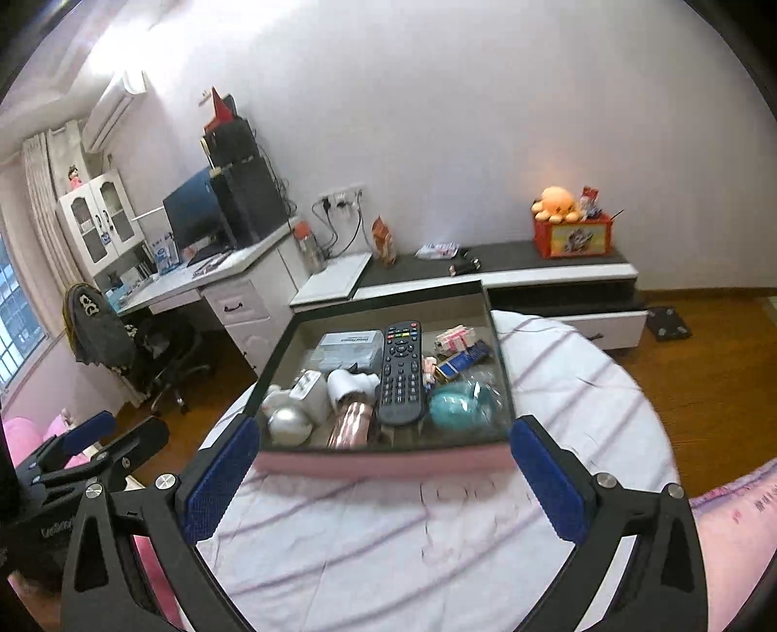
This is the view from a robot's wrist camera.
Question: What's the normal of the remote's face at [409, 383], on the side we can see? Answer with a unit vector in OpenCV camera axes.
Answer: [-0.21, -0.79, -0.58]

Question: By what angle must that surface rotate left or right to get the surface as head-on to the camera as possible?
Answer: turn it right by 12 degrees

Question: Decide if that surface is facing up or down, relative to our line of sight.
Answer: up

